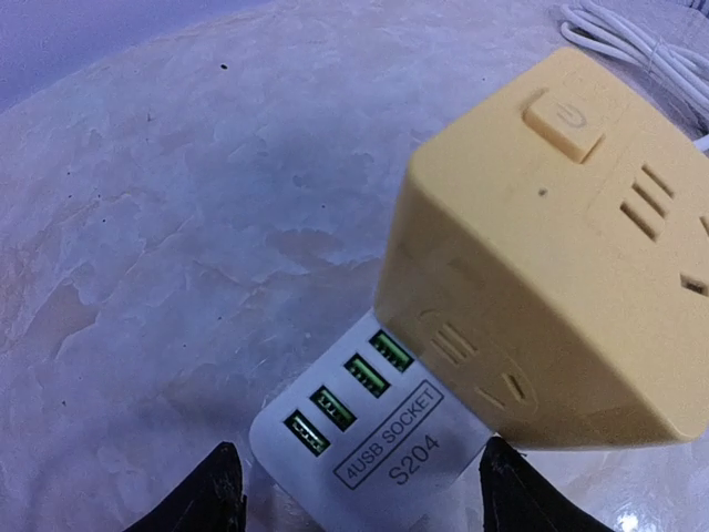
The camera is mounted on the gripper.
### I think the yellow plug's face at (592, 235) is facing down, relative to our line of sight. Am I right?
No

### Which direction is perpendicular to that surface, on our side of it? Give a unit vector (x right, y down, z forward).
x=-0.03, y=-0.35, z=-0.93

